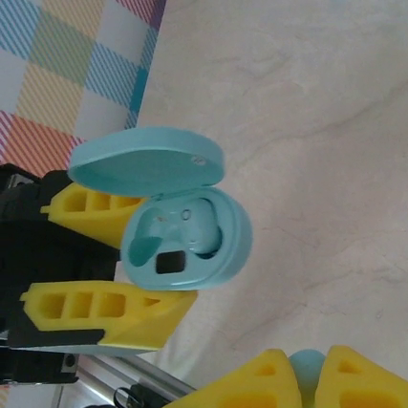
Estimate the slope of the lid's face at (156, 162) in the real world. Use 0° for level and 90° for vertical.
83°.
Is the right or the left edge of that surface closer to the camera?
Right.
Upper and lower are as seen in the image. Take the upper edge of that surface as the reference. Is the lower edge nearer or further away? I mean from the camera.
Further away.
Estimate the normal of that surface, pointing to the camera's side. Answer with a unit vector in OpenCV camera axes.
x=-0.09, y=0.92, z=-0.39
